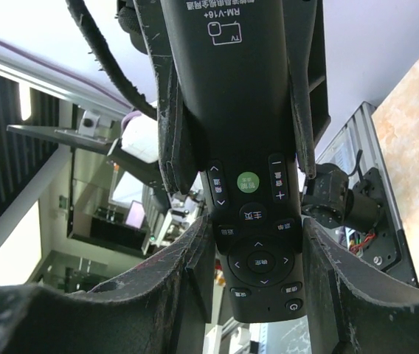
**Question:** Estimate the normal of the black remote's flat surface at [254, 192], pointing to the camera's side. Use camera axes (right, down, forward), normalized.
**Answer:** x=-0.17, y=0.37, z=-0.91

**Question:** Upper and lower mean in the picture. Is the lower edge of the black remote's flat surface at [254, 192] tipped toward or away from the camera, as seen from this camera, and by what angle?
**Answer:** away from the camera by 25°

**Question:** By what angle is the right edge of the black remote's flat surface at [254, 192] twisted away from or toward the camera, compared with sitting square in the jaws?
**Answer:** toward the camera by 1°

